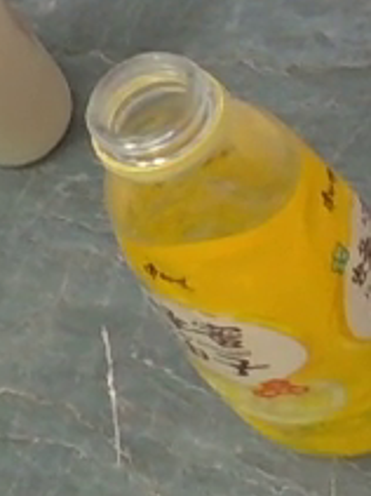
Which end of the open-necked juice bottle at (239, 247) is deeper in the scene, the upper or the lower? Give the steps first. Ends: upper (146, 50); lower (339, 458)
Axis, lower to upper (right, down, forward): x=-0.28, y=-0.59, z=-0.76
Result: Lower
